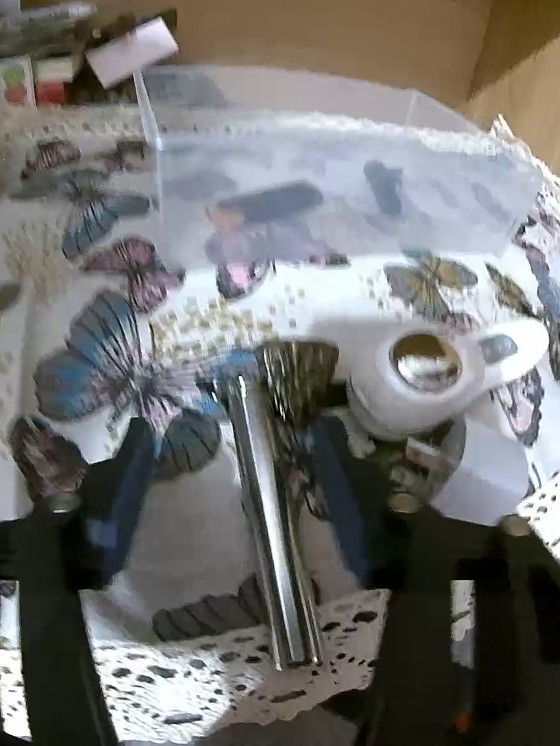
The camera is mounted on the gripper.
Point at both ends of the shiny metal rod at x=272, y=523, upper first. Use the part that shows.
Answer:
x=241, y=376 and x=303, y=667
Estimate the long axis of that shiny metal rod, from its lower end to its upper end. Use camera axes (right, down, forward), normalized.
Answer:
[-0.23, -0.81, 0.54]
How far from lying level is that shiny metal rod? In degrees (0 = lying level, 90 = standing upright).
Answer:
1°
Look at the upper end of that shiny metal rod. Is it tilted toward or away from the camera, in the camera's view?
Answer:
away
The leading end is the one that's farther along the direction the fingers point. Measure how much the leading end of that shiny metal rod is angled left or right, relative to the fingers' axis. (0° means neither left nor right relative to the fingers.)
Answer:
11° left
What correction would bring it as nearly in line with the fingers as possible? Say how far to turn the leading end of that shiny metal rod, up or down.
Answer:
turn it 33° down
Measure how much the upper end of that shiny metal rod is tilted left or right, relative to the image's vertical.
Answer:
12° left
